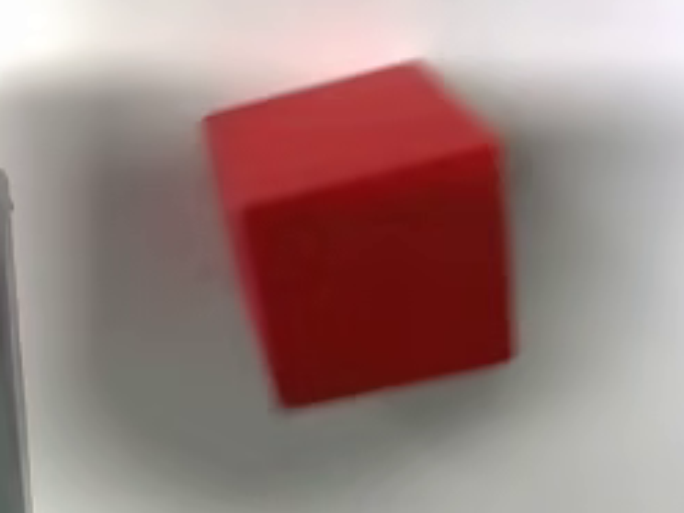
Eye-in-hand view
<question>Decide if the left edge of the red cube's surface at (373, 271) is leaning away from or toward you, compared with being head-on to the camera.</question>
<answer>Toward.</answer>
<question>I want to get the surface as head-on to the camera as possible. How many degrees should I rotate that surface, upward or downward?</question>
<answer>Turn it up by 29 degrees.</answer>
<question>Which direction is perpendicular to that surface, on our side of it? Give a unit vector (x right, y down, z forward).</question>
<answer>(0.25, 0.46, -0.85)</answer>
